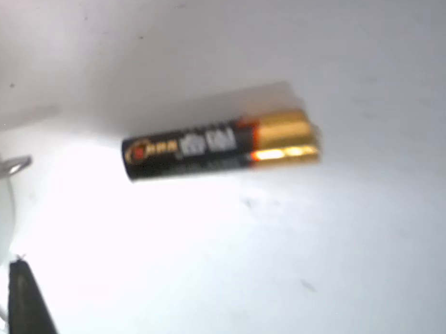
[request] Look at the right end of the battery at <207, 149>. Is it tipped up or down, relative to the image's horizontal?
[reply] up
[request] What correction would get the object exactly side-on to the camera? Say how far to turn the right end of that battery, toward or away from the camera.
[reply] turn it toward the camera by 1 degree
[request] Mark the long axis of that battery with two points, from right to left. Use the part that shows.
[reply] <317, 132> and <122, 162>
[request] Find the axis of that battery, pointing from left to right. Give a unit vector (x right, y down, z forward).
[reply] [0.98, -0.20, 0.04]
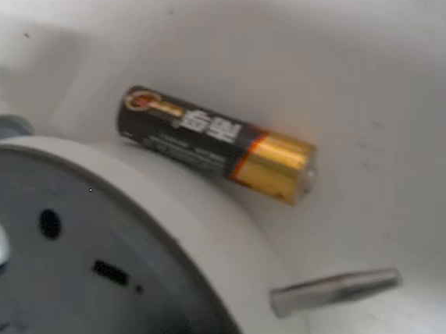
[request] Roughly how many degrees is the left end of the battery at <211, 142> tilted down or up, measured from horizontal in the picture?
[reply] up by 21 degrees
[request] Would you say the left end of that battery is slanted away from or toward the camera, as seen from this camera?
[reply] away
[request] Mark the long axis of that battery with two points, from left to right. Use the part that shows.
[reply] <119, 107> and <312, 180>
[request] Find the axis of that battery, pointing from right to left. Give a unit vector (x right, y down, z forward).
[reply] [-0.89, -0.34, 0.30]
